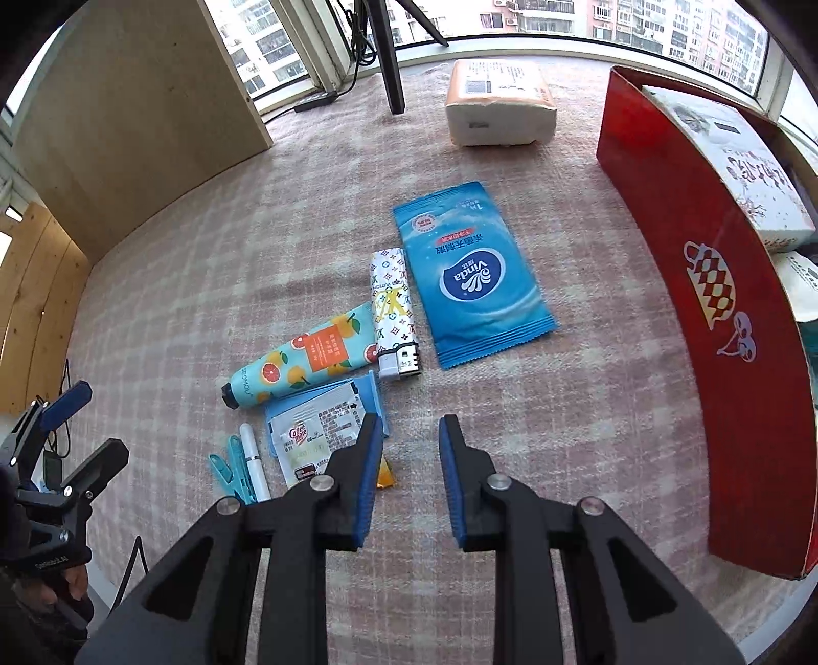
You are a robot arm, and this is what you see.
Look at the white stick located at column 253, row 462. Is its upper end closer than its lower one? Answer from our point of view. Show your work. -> Ends: upper column 244, row 423; lower column 264, row 500
Axis, lower to upper (right, down, forward): [-0.36, -0.84, 0.41]
Result: no
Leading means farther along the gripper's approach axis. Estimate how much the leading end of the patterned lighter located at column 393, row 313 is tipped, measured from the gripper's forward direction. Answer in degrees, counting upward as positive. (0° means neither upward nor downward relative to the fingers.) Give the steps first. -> Ends: upper column 387, row 249; lower column 400, row 378
Axis, lower to upper (right, down, forward): [-0.11, -0.91, 0.39]
Fingers: [0.00, -0.23, 0.97]
Result: 54
